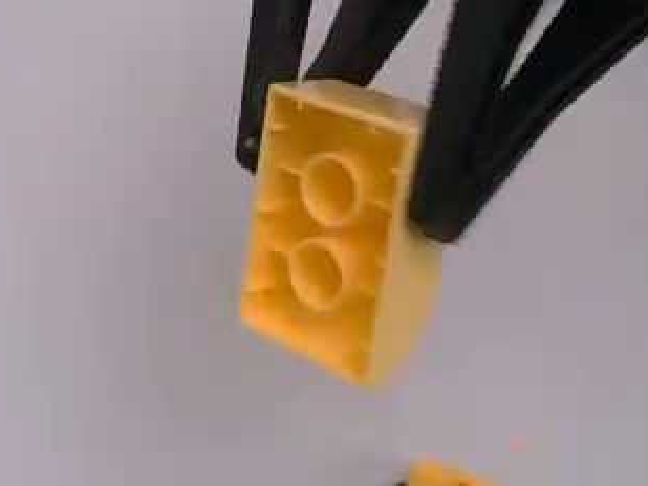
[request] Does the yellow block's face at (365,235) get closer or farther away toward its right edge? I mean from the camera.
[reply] closer
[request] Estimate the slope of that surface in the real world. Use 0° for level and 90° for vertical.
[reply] 59 degrees
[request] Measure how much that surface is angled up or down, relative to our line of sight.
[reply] 10 degrees down
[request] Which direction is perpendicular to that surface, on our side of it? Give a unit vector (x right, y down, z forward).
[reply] [-0.60, 0.15, -0.79]
